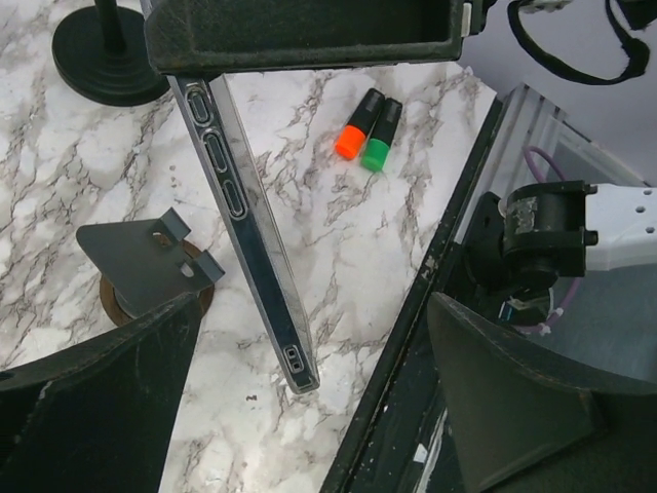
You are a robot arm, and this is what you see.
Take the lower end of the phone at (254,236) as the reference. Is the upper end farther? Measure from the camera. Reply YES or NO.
NO
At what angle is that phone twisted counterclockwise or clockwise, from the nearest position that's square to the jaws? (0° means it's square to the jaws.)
18° counterclockwise
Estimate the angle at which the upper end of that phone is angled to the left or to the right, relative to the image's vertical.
20° to the left
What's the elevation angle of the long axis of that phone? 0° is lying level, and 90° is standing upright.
28°
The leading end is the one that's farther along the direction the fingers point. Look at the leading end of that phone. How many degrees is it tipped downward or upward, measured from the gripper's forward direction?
60° upward
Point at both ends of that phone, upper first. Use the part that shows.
(194,70) and (309,391)
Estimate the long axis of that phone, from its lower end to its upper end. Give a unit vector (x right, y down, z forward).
(-0.27, -0.91, -0.31)
